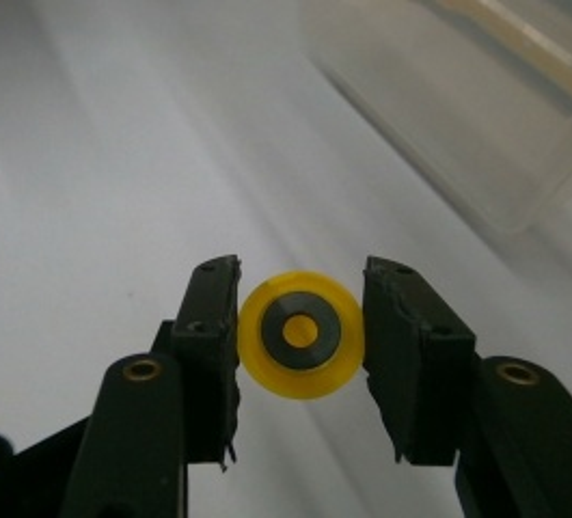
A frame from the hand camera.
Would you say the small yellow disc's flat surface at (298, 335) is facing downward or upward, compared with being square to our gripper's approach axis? Upward.
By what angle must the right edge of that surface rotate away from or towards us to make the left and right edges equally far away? Turn it 4° towards us.
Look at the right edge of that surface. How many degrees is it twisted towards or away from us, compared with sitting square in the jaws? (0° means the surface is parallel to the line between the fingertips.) 2° towards us.
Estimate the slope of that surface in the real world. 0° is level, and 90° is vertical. 15°.
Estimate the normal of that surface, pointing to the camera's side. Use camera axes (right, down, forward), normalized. x=0.03, y=-0.19, z=-0.98
